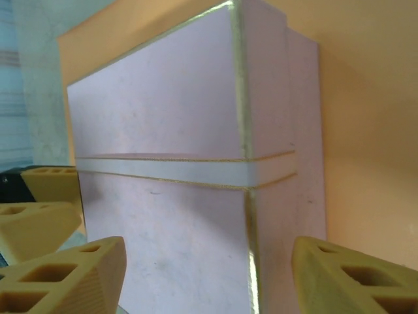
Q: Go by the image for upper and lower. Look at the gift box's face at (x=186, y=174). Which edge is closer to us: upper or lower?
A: upper
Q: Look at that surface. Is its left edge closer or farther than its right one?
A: farther
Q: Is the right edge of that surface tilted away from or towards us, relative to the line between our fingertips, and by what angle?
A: 41 degrees towards
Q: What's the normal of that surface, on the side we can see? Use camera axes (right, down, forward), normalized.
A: x=-0.67, y=0.13, z=-0.73
